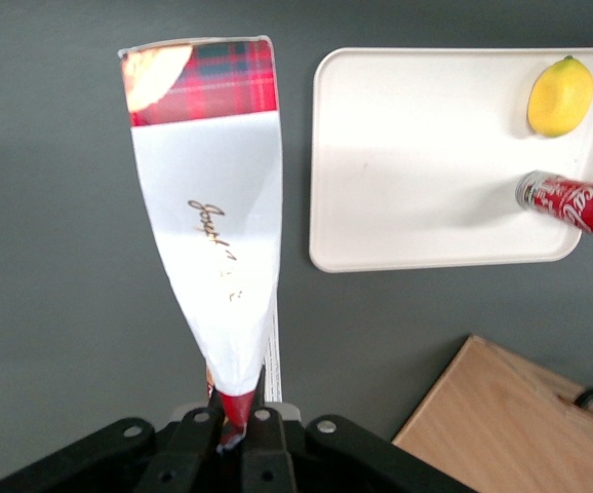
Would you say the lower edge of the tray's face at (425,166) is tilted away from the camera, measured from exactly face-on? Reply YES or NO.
YES
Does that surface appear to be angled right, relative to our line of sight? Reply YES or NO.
YES
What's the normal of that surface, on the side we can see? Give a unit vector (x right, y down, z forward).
[0.16, 0.35, -0.92]
